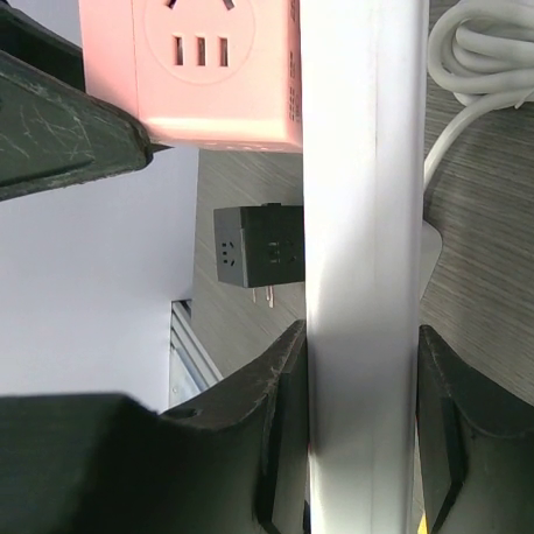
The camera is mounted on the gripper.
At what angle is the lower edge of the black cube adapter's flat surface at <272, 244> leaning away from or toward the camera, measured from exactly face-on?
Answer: 1° away
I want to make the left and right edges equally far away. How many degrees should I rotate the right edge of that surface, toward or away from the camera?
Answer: turn it 22° toward the camera
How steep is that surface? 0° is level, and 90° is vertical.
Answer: 85°
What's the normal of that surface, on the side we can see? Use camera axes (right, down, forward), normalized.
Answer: (0.37, 0.05, -0.93)
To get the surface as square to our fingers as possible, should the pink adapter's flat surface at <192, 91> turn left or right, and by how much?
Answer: turn it 5° right
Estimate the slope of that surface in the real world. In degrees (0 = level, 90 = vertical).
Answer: 46°
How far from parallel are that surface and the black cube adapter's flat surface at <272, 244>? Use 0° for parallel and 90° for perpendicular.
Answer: 40°
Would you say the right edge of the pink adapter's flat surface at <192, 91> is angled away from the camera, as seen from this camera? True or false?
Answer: false
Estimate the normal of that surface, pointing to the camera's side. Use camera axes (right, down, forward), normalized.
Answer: (-0.30, 0.21, -0.93)
